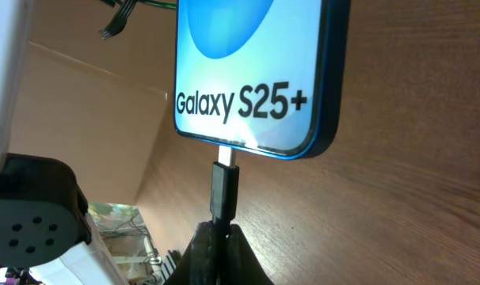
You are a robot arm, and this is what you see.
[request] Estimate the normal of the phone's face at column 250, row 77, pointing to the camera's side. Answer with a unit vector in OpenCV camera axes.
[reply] [-0.72, 0.01, -0.69]
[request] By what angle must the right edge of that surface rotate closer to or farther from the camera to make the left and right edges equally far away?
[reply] Turn it 45° farther from the camera.
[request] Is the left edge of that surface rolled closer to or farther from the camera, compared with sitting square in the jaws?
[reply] Farther.
